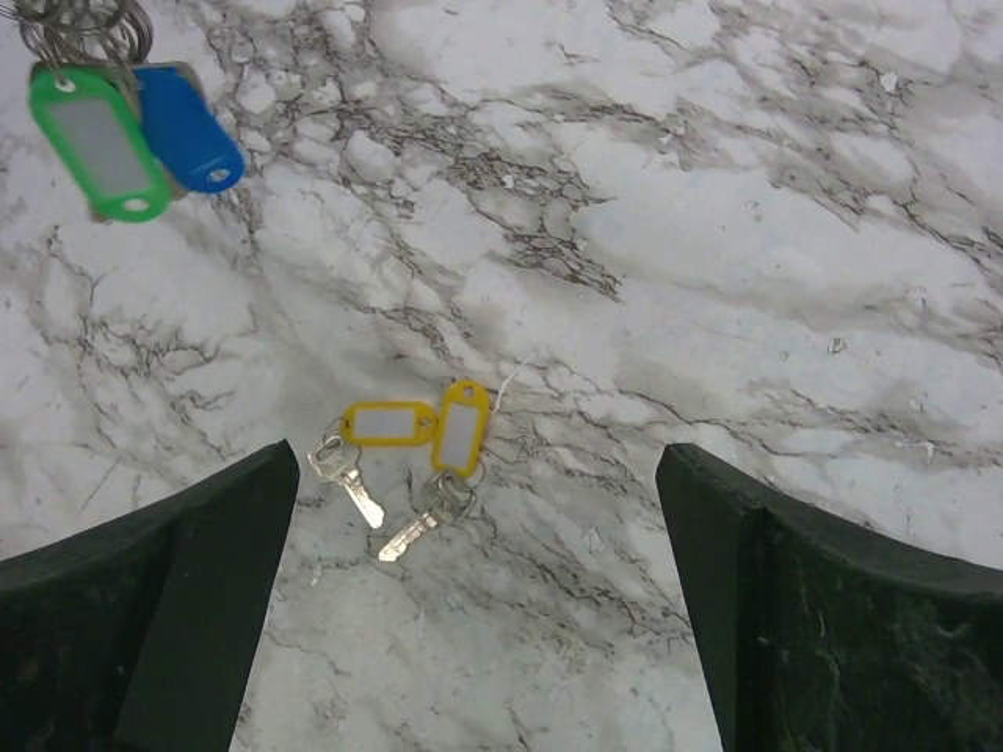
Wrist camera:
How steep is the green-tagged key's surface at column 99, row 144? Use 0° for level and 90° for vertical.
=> 77 deg
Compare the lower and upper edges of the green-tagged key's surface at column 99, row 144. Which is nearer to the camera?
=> The upper edge
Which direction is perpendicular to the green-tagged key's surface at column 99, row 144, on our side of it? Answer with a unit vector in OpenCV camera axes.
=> x=0.38, y=0.76, z=-0.53
